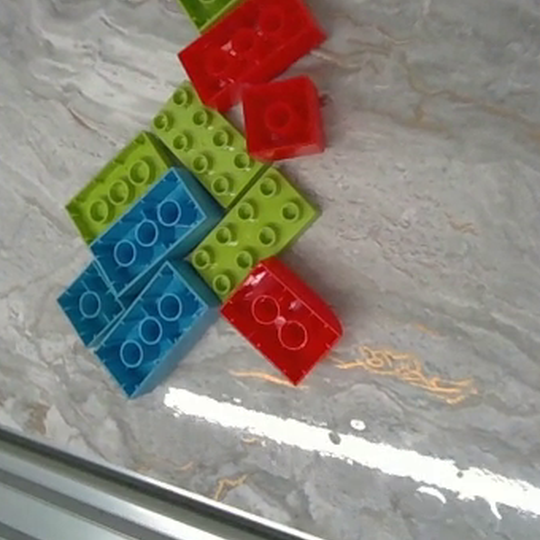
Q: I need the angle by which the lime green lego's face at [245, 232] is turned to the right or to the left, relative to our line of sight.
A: left by 25°
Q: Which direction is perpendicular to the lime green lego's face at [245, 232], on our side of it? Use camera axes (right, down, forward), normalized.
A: (-0.38, 0.05, -0.92)
